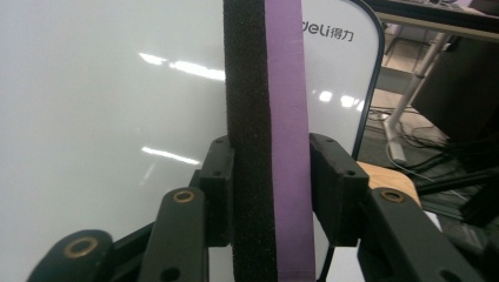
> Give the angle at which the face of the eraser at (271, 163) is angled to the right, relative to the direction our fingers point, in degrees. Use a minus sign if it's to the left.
-4
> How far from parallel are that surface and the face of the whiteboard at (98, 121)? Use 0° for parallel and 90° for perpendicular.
4°
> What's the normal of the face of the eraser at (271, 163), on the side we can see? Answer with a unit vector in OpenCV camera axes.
x=-0.06, y=0.01, z=-1.00
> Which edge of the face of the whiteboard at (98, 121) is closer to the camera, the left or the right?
right
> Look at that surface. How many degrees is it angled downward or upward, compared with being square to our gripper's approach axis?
up by 21°
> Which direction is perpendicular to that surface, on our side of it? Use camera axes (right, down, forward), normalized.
x=-0.09, y=-0.06, z=-0.99
